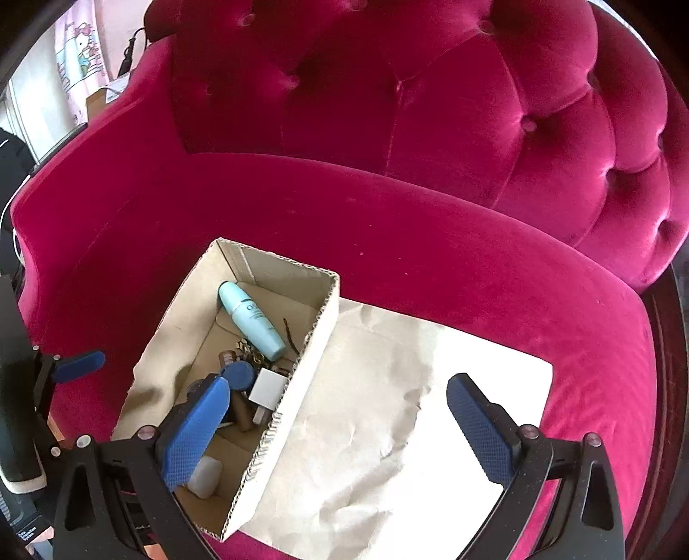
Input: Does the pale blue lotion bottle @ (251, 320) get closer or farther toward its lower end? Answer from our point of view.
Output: Closer.
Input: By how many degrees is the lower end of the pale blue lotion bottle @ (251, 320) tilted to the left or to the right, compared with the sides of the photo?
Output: 37° to the right.
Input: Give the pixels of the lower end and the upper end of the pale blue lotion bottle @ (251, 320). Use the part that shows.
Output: (280, 356) and (223, 282)
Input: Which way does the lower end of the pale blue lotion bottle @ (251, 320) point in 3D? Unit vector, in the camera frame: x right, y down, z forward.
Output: x=0.68, y=0.65, z=-0.34
